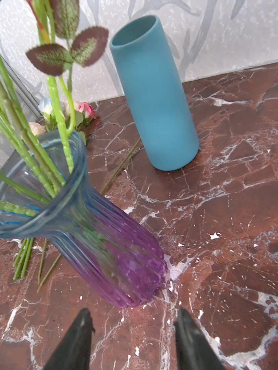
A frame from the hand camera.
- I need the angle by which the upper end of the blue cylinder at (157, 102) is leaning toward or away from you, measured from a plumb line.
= Away from me by 2°.
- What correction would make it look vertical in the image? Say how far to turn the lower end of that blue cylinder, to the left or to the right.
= Turn it to the left by 20°.
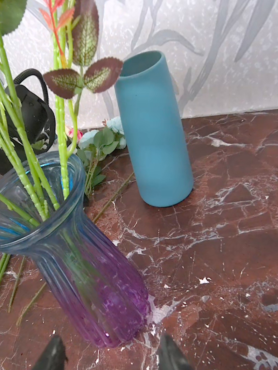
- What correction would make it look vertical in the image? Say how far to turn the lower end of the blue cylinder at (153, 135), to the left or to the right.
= Turn it to the left by 14°.
